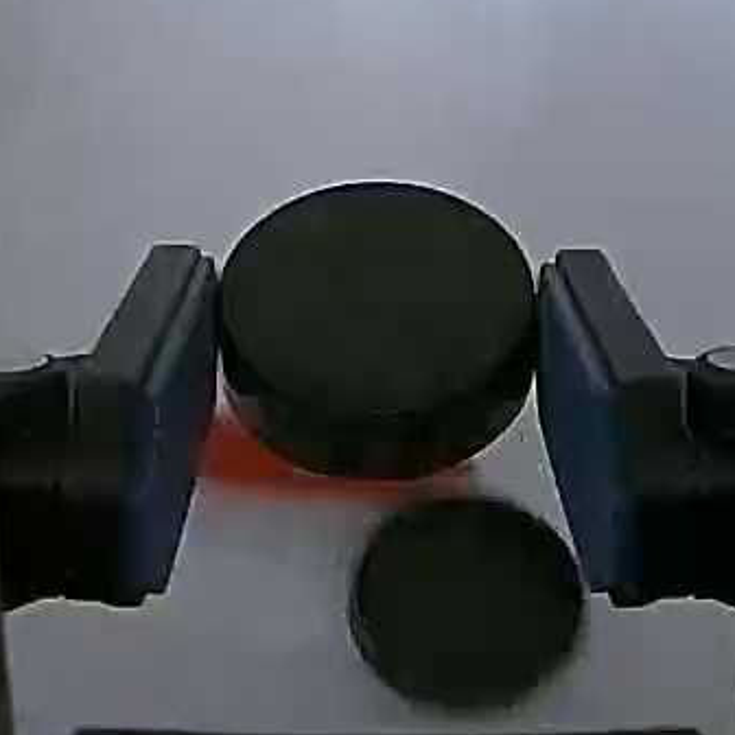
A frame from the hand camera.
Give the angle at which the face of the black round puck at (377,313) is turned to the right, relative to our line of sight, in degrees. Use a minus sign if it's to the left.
-3
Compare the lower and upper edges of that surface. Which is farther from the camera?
The upper edge.
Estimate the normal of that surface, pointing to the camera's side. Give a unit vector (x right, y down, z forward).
x=-0.05, y=-0.65, z=-0.76
